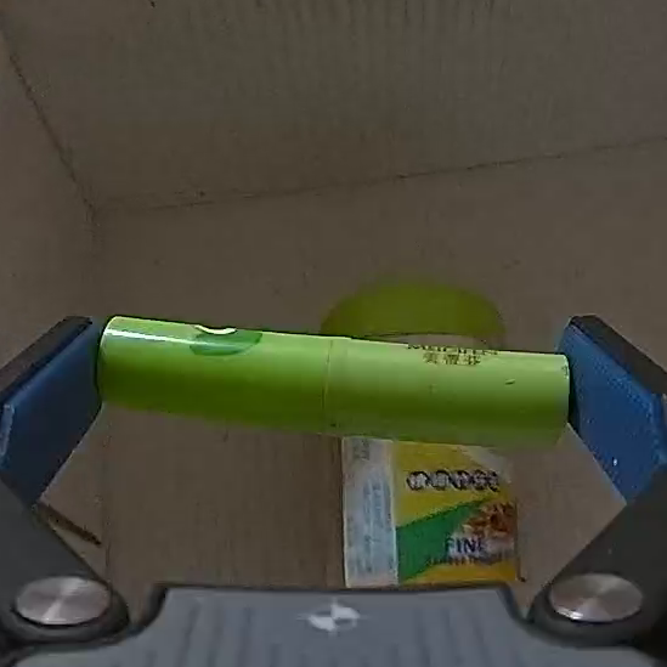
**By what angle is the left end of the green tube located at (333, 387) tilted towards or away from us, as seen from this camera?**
away from us by 5 deg

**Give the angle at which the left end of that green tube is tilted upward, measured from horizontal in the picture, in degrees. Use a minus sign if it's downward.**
5

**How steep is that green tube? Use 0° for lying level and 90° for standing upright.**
2 deg

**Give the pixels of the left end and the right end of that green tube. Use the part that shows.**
(98, 360) and (568, 401)

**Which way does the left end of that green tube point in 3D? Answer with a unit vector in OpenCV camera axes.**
x=-0.99, y=-0.08, z=0.08

